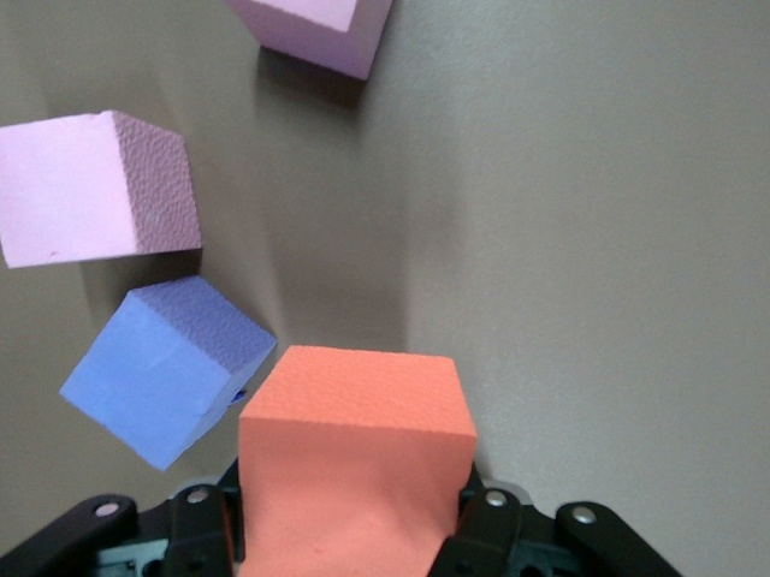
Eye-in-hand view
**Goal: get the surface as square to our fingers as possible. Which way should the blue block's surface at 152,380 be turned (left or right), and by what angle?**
turn it right by 4°

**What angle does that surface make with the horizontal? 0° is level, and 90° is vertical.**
1°

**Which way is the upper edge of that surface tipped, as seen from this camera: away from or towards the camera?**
towards

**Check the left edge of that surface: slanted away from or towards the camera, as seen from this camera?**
away

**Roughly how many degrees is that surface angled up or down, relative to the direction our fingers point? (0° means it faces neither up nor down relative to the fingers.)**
down by 4°

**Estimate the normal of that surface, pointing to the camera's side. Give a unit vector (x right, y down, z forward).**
(-0.08, 0.14, -0.99)

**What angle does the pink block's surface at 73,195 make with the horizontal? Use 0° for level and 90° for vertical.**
2°

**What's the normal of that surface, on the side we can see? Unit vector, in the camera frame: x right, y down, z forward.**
(-0.07, 0.13, -0.99)

